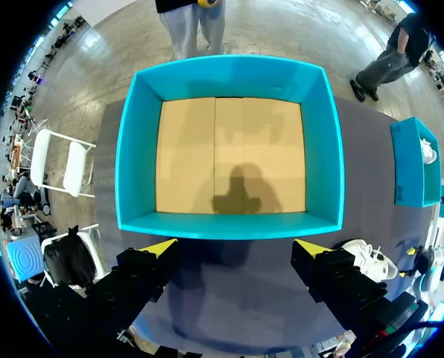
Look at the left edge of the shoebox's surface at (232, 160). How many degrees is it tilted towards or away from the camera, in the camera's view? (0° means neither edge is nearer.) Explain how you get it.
Normal (right, down, forward): [-0.08, -0.03, -1.00]
Result: Away by 1°.
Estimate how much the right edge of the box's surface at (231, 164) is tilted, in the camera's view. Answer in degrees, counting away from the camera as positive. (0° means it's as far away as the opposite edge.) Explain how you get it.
Normal (right, down, forward): [-0.08, -0.03, -1.00]
Result: -1
